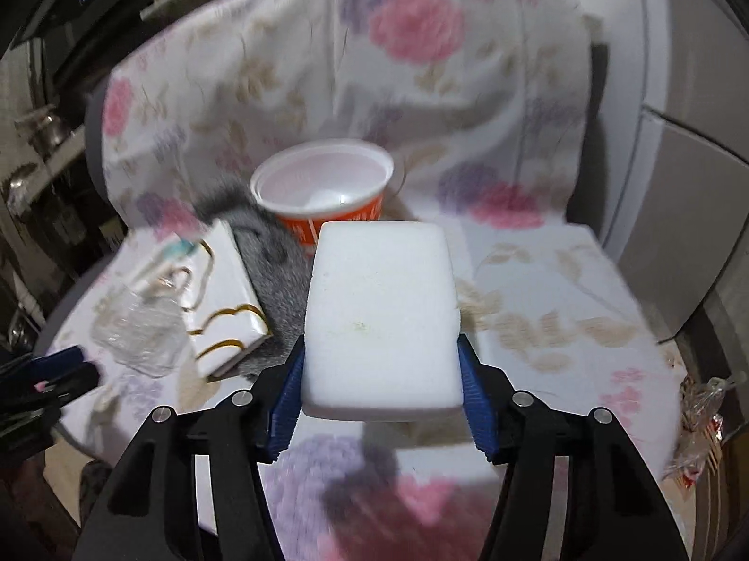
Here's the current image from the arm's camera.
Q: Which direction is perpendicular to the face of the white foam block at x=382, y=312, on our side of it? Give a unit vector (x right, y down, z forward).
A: [-0.03, -0.62, -0.78]
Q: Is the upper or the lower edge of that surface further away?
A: Upper
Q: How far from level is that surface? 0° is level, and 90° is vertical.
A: 14°
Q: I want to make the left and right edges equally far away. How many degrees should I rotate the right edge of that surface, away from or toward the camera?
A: 0°
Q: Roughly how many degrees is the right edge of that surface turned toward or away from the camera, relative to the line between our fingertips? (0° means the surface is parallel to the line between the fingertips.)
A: 1° toward
